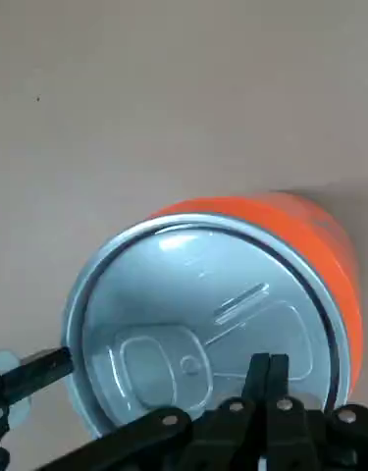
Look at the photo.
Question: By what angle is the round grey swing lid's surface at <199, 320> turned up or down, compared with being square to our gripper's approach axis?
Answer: 1 degree up

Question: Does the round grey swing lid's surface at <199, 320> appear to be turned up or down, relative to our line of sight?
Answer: Down

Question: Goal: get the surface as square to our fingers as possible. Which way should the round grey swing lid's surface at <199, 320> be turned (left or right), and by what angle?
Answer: Turn it 6 degrees right

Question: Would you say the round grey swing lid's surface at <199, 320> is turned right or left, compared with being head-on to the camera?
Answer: Left

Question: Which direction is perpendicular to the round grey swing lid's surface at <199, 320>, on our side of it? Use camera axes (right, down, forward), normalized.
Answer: x=-0.38, y=0.10, z=-0.92

